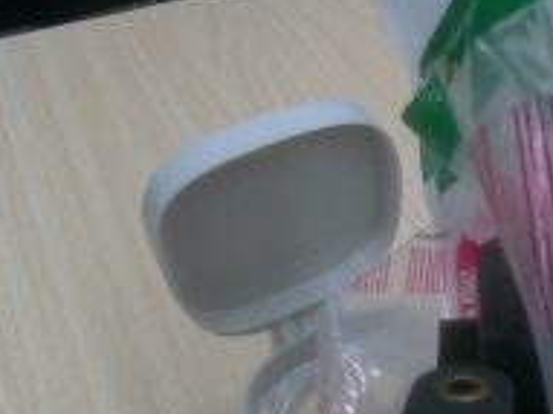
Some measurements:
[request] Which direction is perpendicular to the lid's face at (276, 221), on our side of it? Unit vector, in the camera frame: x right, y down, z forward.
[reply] x=0.42, y=0.65, z=-0.63
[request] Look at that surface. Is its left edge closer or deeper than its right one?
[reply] closer
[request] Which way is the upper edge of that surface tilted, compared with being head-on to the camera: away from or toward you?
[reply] toward
